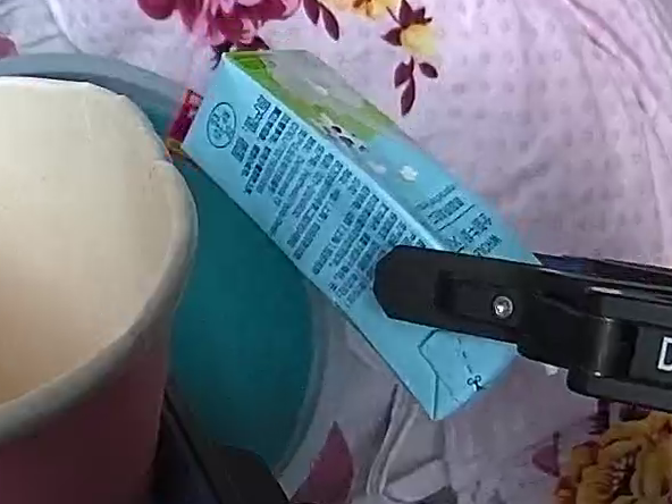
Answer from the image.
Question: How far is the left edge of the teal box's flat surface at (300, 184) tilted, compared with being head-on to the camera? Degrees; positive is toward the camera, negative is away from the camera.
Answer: -30

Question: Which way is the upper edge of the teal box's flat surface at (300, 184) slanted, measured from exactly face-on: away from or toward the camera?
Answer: toward the camera

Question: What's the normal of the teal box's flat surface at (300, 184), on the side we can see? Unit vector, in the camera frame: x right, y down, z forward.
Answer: [-0.44, 0.26, -0.86]

